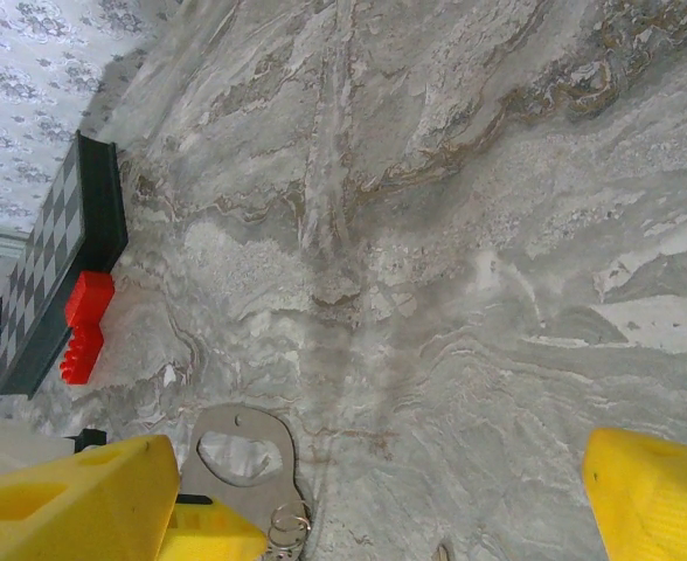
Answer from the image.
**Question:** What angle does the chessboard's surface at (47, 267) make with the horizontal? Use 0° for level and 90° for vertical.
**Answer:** 1 deg.

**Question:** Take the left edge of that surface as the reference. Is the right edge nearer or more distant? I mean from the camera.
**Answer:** Nearer.

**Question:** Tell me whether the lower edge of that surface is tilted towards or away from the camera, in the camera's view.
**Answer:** Towards.

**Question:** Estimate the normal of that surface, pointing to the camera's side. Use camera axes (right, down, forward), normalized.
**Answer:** x=-0.70, y=-0.15, z=-0.69

